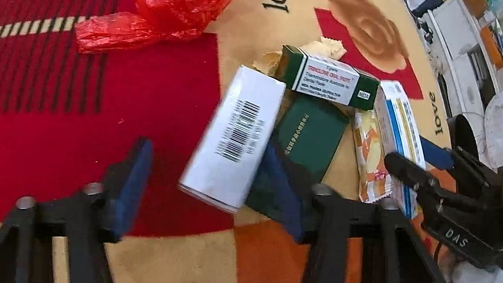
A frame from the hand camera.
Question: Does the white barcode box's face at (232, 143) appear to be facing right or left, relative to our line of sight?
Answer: Right

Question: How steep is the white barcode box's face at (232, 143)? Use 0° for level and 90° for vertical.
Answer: 11 degrees

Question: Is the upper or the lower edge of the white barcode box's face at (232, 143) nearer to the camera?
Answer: The lower edge

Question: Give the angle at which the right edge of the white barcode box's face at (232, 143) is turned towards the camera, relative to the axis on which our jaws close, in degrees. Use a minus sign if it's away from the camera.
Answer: -2

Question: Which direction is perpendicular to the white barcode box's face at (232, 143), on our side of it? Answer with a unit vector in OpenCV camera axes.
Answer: [0.21, -0.24, -0.95]

